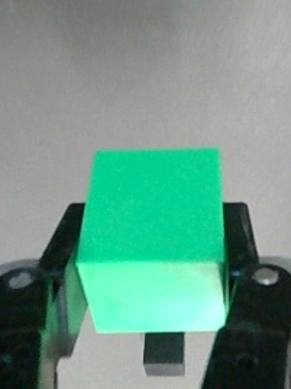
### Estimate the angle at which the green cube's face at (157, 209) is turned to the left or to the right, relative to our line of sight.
5° left

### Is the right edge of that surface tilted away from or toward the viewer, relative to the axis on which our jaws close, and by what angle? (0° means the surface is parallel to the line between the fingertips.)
0°

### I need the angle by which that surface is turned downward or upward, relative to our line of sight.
36° up

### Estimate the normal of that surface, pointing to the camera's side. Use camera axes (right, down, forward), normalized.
[-0.08, -0.60, -0.79]

